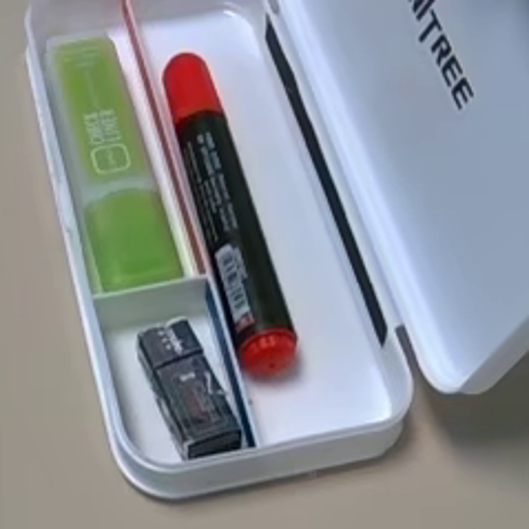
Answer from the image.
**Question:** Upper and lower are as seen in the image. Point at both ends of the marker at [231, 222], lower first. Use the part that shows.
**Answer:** [276, 374] and [181, 54]

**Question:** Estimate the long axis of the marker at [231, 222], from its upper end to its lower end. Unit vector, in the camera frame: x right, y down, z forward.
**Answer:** x=0.25, y=0.76, z=-0.59

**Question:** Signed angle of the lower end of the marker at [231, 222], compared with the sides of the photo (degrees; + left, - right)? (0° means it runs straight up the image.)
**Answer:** -17

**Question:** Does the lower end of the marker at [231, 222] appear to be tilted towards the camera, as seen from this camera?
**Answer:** Yes.

